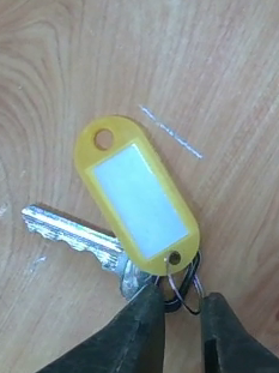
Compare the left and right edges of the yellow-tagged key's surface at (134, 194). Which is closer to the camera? Right
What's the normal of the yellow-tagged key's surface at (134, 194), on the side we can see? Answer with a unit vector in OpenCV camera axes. x=-0.21, y=-0.03, z=-0.98
